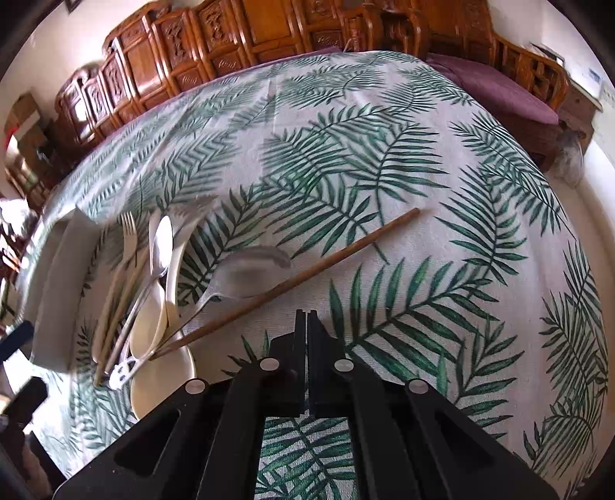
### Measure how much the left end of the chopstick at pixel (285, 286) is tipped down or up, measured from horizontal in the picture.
29 deg down

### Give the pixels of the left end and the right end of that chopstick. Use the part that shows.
(151, 359) and (419, 209)

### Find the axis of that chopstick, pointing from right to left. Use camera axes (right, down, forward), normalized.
(-0.87, 0.48, -0.11)

